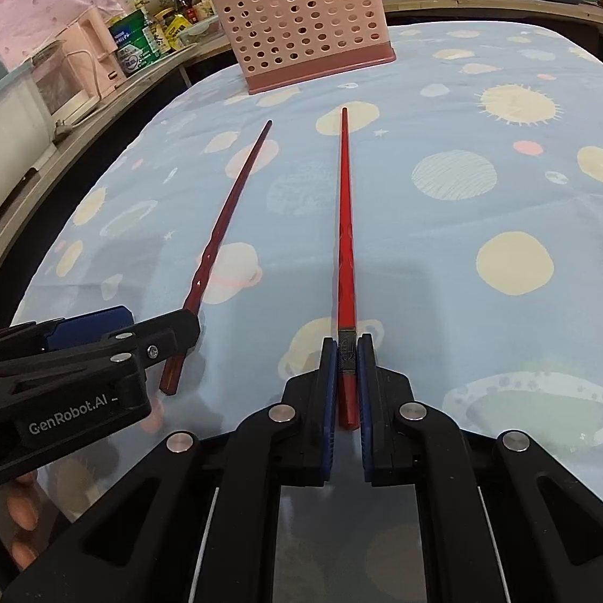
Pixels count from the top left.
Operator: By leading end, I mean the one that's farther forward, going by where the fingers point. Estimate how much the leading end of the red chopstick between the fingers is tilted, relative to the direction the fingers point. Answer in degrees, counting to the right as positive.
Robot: -1
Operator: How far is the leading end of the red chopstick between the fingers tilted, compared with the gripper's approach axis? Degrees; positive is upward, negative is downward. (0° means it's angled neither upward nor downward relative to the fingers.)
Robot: 36
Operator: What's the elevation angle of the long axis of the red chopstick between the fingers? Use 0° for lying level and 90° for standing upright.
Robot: 1°
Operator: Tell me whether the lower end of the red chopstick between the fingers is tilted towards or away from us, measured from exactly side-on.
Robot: towards us
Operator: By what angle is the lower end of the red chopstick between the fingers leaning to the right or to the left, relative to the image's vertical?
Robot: 1° to the right
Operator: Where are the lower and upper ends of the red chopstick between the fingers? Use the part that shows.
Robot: <348, 430> and <344, 107>
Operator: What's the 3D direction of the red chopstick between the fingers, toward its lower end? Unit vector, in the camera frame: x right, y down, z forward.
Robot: (-0.07, 0.84, -0.54)
